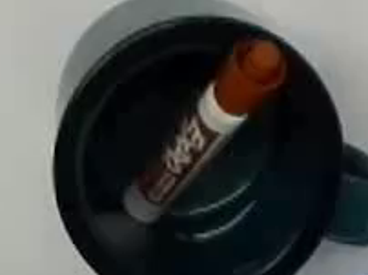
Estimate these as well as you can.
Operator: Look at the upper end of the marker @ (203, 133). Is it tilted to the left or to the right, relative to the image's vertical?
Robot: Right
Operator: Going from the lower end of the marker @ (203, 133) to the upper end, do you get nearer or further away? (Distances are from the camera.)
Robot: Nearer
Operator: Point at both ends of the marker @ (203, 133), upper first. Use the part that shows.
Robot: (276, 44) and (133, 218)
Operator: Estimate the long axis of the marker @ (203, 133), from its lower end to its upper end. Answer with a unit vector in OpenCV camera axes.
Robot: [0.41, -0.49, -0.77]
